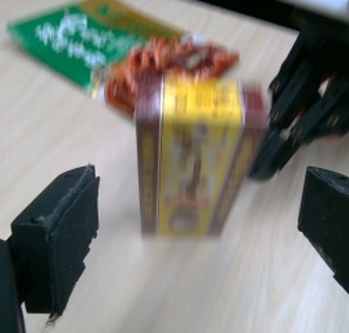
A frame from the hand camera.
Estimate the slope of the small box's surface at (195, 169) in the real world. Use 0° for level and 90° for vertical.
88 degrees

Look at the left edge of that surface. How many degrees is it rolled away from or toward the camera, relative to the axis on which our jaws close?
Away from the camera by 1 degree

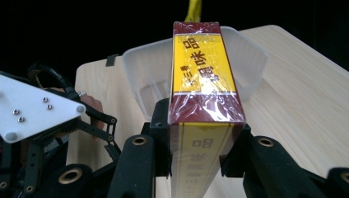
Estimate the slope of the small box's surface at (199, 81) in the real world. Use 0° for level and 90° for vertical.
6 degrees

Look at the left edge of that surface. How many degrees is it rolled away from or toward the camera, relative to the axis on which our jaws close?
Away from the camera by 1 degree

